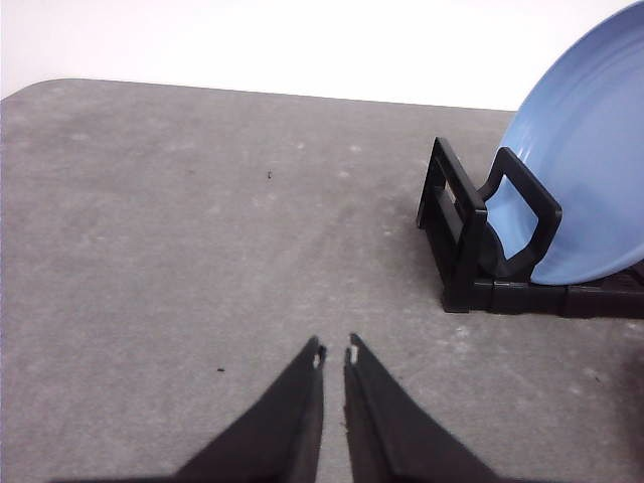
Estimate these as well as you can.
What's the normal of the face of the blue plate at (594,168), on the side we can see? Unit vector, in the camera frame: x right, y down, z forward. x=-0.92, y=-0.31, z=-0.23
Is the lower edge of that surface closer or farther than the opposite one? Closer
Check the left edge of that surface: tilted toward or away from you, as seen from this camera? Away
